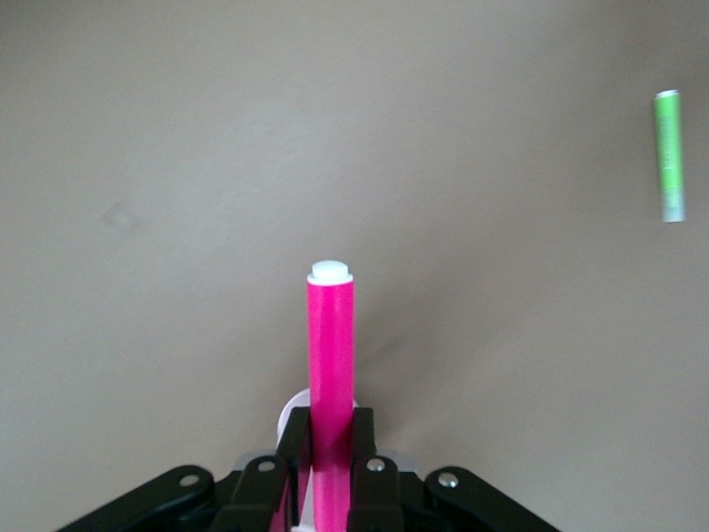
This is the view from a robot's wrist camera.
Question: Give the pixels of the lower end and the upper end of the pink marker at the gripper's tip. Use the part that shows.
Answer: (332, 531) and (330, 260)

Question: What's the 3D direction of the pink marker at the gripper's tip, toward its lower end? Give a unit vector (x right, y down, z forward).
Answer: [0.00, 0.99, 0.14]

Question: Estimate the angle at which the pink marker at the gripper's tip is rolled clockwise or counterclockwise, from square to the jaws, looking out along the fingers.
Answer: Clockwise by 1°.

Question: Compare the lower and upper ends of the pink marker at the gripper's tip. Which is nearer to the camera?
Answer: The upper end.

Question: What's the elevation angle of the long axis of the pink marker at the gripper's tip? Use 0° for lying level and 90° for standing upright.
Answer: 1°.

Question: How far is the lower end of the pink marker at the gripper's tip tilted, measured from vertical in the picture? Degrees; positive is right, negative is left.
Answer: 0

